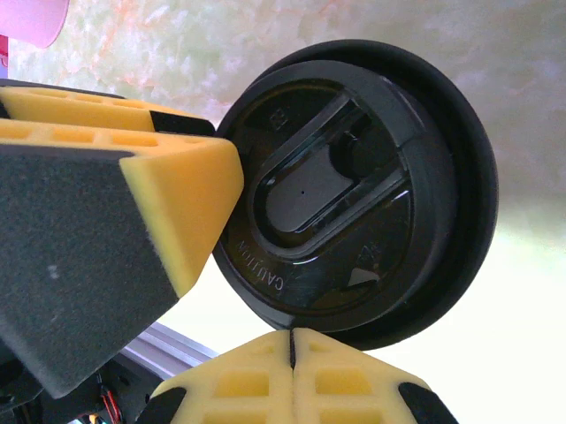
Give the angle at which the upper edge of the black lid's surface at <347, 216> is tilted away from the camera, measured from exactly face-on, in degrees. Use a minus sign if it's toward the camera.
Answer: -6
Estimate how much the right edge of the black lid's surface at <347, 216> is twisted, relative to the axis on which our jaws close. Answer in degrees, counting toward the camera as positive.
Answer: 32
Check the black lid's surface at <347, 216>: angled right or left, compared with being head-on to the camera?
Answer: Left
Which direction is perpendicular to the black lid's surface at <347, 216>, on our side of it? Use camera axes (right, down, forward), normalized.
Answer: x=-0.55, y=0.08, z=-0.83
